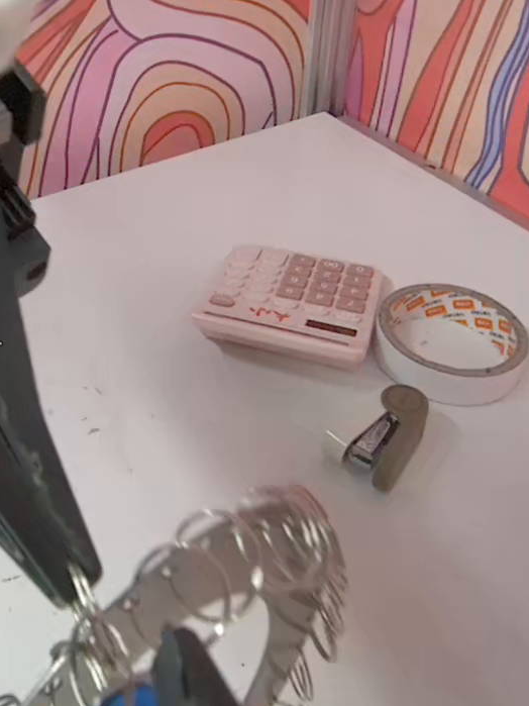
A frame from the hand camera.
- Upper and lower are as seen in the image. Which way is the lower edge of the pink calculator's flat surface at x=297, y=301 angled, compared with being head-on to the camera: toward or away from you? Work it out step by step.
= Normal (right, down, forward): [0.11, -0.81, -0.58]
Result: toward me
